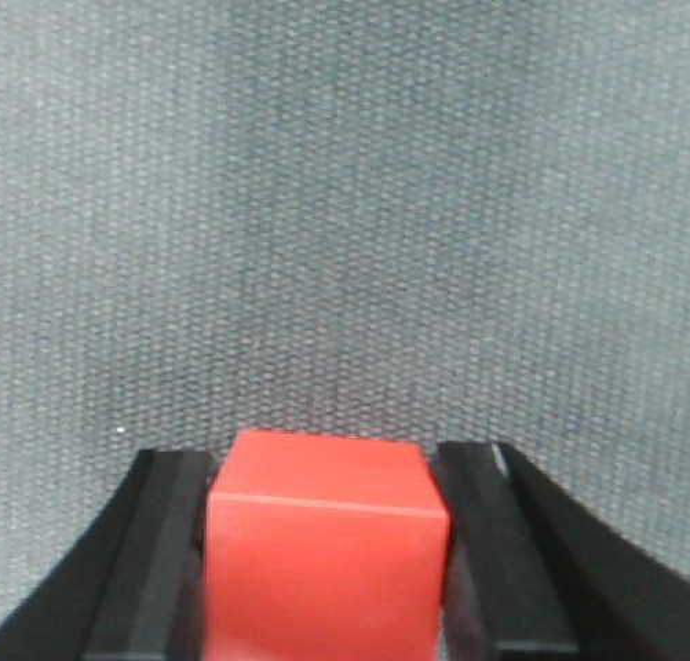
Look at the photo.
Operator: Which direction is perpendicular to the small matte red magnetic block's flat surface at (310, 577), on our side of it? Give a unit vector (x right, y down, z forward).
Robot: [0.06, 0.22, -0.97]
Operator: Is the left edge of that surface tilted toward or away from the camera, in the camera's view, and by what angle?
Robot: 1 degree toward
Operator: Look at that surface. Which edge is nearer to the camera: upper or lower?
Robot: upper
